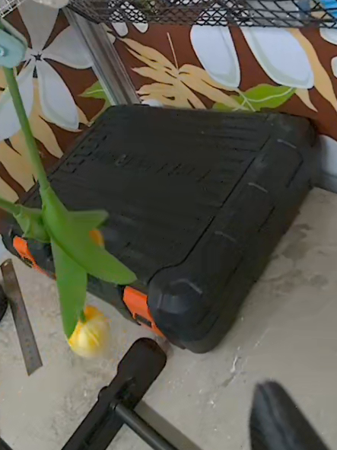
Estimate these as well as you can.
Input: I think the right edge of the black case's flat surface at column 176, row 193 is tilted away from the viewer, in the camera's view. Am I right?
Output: no
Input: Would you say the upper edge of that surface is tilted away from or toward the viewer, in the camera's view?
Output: away
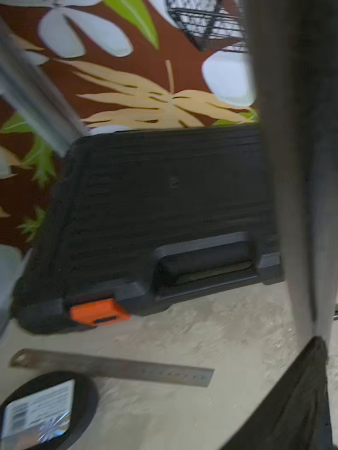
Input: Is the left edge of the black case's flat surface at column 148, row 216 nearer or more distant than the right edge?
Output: more distant
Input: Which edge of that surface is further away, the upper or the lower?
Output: upper
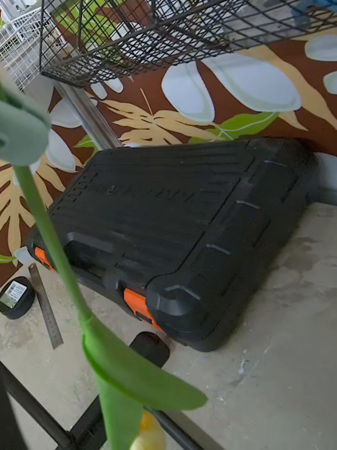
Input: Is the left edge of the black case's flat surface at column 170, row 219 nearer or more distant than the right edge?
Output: more distant
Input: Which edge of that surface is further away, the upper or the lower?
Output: upper
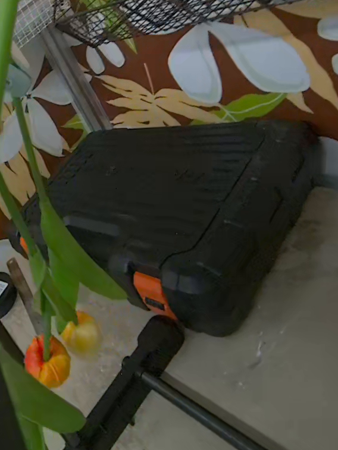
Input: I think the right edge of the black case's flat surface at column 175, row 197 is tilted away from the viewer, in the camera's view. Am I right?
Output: no
